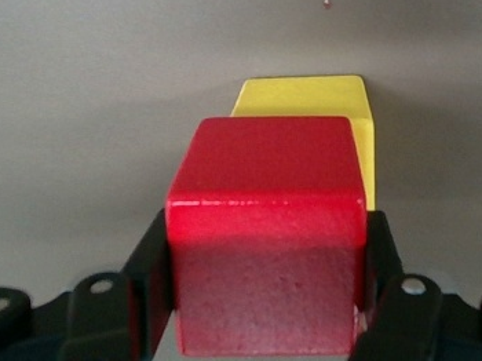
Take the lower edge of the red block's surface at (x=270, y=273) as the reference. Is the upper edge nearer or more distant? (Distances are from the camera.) Nearer
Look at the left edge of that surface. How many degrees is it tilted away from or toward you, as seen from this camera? Away by 5 degrees
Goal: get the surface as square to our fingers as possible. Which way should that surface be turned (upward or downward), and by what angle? Turn it up by 7 degrees
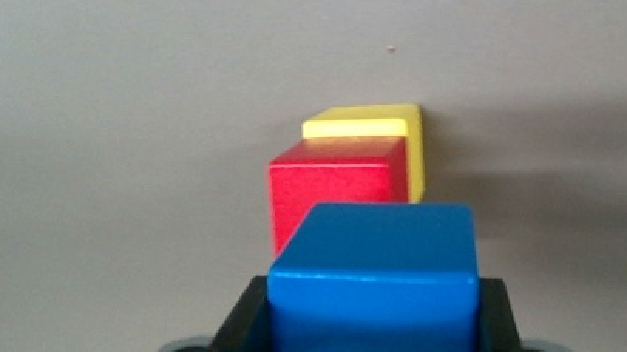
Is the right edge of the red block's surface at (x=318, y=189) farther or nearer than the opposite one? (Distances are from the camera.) Nearer
